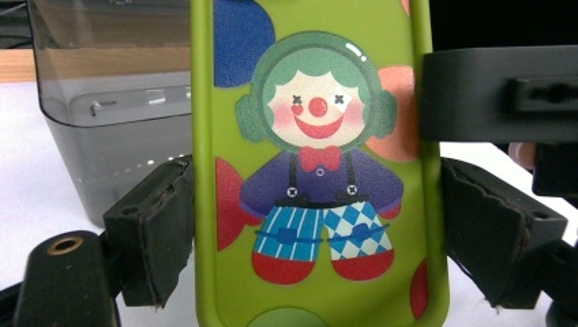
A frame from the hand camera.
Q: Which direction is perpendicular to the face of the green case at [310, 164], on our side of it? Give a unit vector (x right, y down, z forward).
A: (0.04, -0.07, -1.00)
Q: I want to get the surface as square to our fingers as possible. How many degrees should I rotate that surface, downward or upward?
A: turn it downward by 21 degrees
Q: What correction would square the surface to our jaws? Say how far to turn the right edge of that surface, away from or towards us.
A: turn it towards us by 2 degrees
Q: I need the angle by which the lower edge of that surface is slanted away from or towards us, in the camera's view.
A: towards us by 4 degrees
